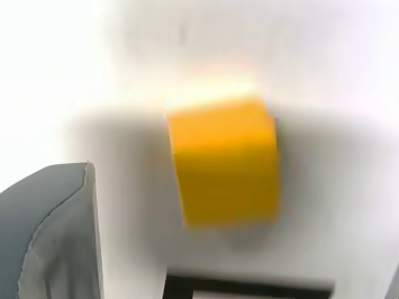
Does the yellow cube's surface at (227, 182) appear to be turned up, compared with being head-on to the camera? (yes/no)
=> no
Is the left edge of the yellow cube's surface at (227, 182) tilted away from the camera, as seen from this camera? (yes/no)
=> no
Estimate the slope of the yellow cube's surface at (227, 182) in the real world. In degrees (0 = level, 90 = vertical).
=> 1 degree
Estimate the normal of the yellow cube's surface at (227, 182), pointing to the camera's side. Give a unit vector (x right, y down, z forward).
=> [0.12, 0.44, -0.89]
